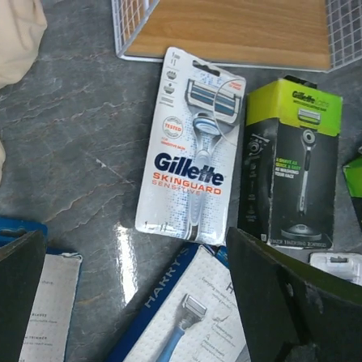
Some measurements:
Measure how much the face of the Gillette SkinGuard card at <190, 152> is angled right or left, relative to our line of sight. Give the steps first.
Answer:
Normal (right, down, forward): [0.48, -0.09, -0.88]
Result: right by 30°
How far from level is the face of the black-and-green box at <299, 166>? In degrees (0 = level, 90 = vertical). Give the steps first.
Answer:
Normal (right, down, forward): [0.45, -0.05, -0.89]
Up: [0.46, -0.06, -0.88]
Result: 1°
